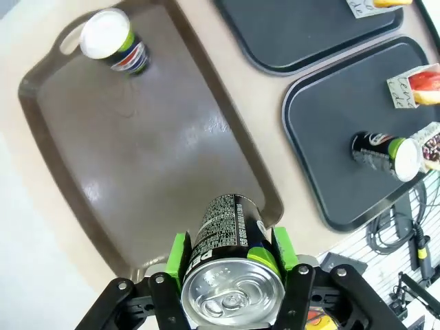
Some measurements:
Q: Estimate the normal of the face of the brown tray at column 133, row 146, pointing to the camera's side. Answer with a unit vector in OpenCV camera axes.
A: x=0.04, y=0.19, z=-0.98
